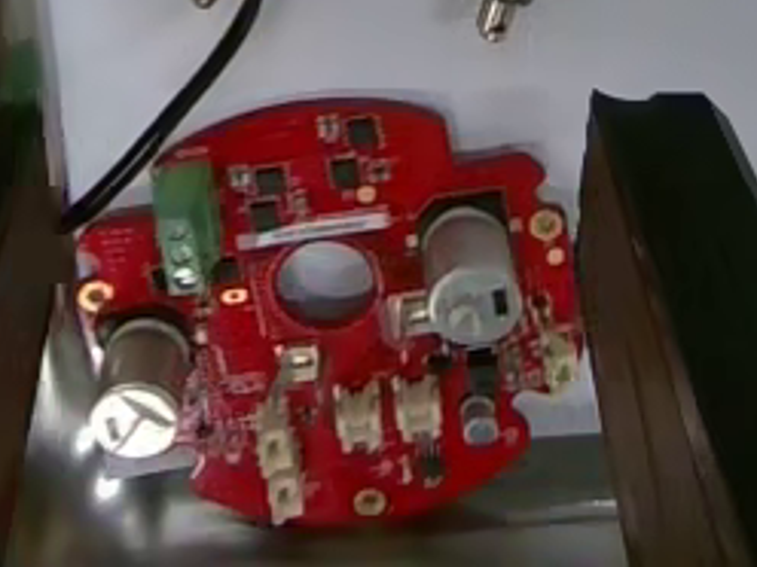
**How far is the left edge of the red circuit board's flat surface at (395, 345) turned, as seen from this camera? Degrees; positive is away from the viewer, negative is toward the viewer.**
-5

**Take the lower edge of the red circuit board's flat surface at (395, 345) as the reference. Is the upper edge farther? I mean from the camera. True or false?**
False

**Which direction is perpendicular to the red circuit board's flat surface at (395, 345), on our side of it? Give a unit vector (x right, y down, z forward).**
(0.05, 0.65, -0.76)

